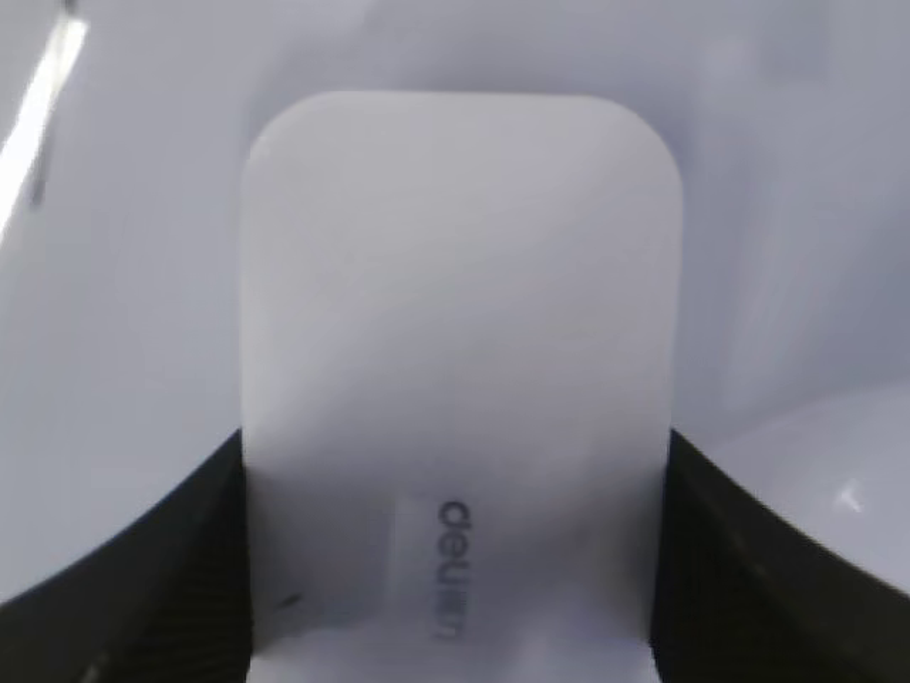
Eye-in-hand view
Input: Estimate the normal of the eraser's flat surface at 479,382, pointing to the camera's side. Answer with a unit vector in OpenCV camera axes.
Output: x=-0.03, y=0.19, z=-0.98
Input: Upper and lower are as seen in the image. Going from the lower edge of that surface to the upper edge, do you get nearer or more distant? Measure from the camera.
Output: nearer
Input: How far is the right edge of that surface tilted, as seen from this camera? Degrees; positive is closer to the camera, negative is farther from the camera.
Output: 0
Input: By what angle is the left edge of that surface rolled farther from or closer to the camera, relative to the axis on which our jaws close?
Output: 3° farther from the camera
